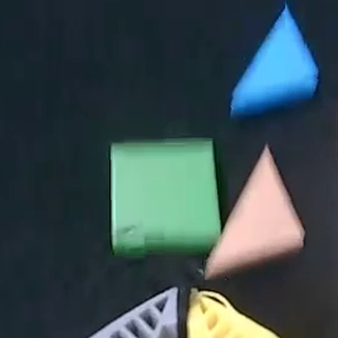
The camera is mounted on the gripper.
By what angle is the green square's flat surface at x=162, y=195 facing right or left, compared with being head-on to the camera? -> left by 3°
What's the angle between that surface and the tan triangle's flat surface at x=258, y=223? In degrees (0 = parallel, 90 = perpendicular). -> 3°
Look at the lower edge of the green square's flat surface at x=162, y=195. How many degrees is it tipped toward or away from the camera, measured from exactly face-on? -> toward the camera by 26°
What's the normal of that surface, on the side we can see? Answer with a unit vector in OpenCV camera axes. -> (-0.03, -0.48, -0.88)
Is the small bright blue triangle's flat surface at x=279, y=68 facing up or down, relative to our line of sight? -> up
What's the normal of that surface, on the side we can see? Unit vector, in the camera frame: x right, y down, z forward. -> (-0.10, -0.44, -0.89)
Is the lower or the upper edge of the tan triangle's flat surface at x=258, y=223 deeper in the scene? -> the upper edge
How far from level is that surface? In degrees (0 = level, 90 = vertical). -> 2°
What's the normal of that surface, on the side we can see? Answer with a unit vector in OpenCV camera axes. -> (-0.09, -0.48, -0.88)
